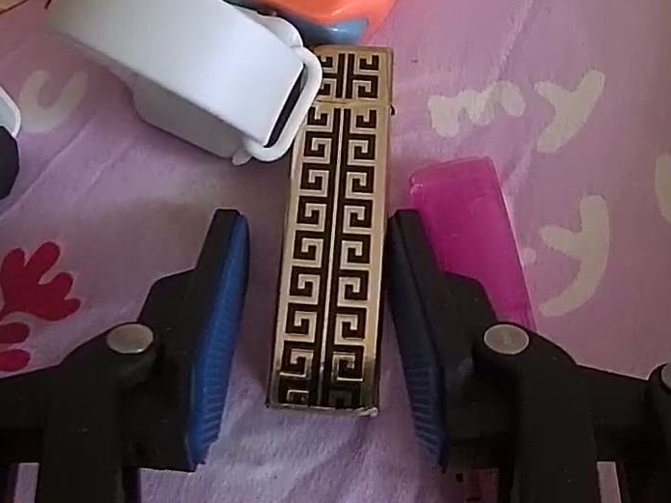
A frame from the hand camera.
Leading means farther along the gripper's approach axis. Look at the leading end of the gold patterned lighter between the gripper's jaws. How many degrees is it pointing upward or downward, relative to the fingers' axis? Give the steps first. Ends: upper (353,45); lower (313,411)
Axis, lower to upper (right, down, forward): [0.10, -0.97, 0.22]
Fingers: [-0.04, -0.53, 0.85]
Result: 46 degrees upward
